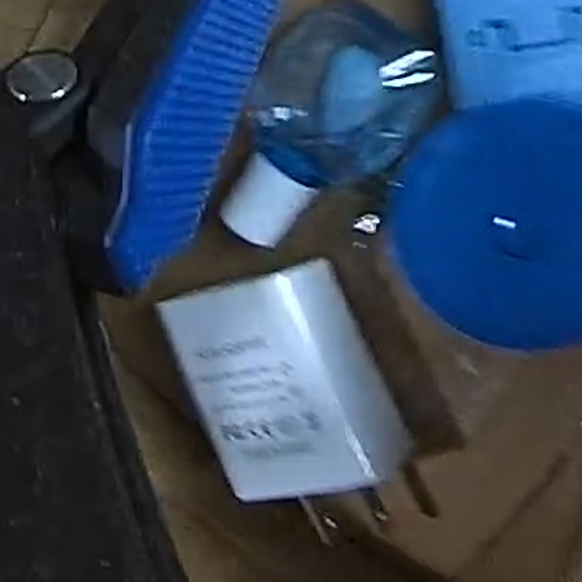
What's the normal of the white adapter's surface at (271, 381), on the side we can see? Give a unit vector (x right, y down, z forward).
(-0.47, 0.21, -0.86)

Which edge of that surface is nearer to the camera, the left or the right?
Right.

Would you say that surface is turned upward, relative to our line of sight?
No.

